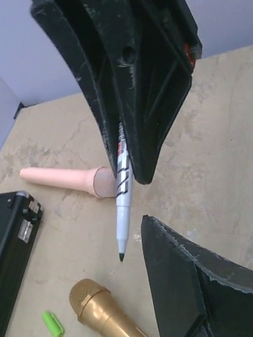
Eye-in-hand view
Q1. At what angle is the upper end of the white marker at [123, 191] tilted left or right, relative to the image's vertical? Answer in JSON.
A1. {"direction": "none", "degrees": 0}

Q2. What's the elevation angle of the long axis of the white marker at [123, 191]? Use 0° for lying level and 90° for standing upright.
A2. 31°.

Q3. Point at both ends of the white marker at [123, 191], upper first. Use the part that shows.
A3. [123, 123] and [123, 261]

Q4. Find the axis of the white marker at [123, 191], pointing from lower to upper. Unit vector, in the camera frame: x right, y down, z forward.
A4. [0.00, -1.00, 0.10]

